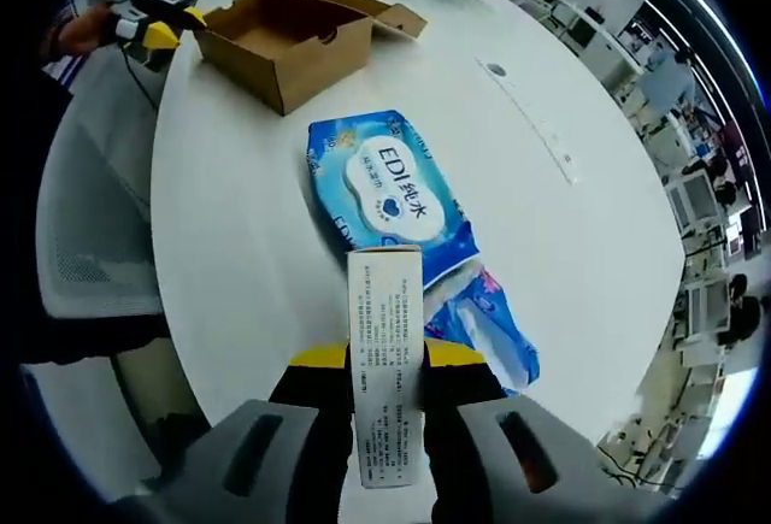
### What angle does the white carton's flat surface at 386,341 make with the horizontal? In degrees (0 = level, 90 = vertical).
6 deg

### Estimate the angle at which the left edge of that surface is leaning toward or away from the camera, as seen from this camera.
toward the camera by 5 deg

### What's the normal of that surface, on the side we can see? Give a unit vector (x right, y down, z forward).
x=0.09, y=-0.10, z=-0.99

